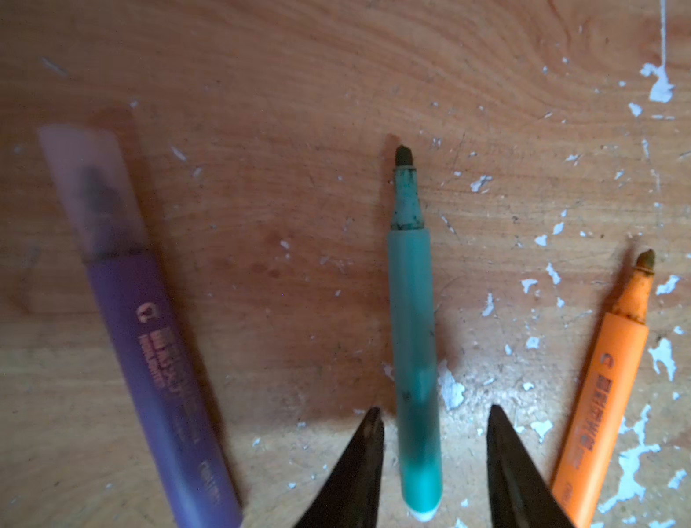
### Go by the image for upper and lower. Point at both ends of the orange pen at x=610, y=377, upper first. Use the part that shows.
x=649, y=249 and x=567, y=520

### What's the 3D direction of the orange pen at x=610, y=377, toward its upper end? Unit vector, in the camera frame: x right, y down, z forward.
x=0.26, y=-0.95, z=-0.14

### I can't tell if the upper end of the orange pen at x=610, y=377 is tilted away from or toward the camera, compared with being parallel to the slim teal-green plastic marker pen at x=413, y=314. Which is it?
Away from the camera.

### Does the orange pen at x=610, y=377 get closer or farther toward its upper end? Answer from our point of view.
Closer.

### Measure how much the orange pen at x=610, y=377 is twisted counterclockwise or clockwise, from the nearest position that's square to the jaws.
18° clockwise.

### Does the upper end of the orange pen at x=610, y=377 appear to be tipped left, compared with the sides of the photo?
No.

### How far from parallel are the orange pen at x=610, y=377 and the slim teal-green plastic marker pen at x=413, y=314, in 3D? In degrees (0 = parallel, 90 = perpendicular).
19°.

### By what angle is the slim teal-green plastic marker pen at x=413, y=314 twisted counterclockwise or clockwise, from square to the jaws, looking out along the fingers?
3° counterclockwise.

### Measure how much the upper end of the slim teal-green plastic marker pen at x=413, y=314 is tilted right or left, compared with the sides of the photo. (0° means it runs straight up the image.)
3° left.

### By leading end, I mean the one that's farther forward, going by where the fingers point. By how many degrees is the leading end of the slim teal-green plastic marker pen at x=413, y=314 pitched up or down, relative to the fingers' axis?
67° up.

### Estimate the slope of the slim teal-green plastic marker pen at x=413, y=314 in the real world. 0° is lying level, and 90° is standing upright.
2°.

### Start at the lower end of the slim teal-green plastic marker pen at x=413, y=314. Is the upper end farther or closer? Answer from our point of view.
Closer.

